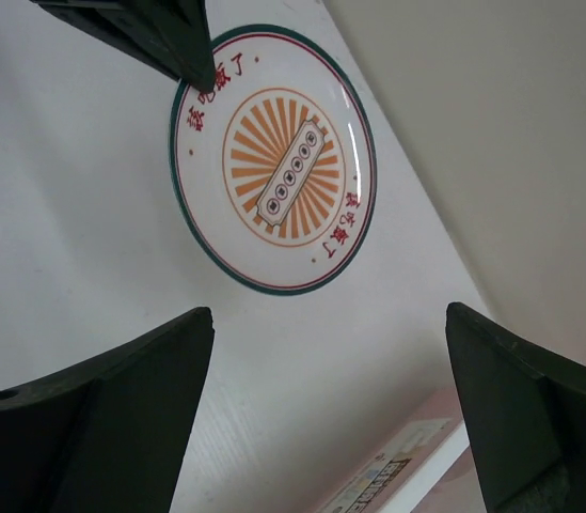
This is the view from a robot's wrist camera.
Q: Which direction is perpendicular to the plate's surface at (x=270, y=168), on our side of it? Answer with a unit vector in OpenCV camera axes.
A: (0.40, -0.06, -0.91)
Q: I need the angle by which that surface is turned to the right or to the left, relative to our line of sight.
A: Right by 22°.
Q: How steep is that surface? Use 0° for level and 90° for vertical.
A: 16°.
